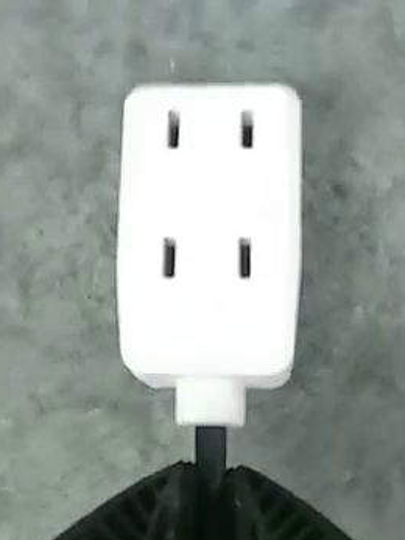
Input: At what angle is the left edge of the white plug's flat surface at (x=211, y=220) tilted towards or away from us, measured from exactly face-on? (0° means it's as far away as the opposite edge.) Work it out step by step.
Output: Normal (right, down, forward): [-0.07, -0.17, -0.98]
Result: 3° away from us.
